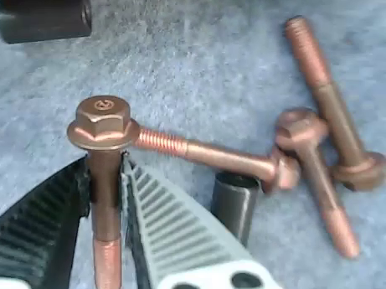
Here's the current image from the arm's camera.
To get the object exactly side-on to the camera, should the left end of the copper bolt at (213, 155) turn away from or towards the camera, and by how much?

Turn it 9° away from the camera

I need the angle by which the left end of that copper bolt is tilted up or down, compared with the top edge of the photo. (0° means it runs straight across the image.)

15° up

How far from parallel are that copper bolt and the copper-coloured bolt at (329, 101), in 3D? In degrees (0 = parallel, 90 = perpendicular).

49°

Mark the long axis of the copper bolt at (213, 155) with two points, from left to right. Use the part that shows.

(137, 135) and (298, 178)

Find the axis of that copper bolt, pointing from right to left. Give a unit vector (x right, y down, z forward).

x=-0.96, y=-0.25, z=-0.10

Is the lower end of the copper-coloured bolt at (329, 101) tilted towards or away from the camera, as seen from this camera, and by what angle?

18° away

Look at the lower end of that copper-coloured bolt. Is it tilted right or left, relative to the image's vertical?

Right

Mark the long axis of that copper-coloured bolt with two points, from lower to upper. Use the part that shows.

(370, 189) and (291, 19)

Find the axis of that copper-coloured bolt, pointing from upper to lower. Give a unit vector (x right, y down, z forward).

x=0.43, y=0.86, z=0.27

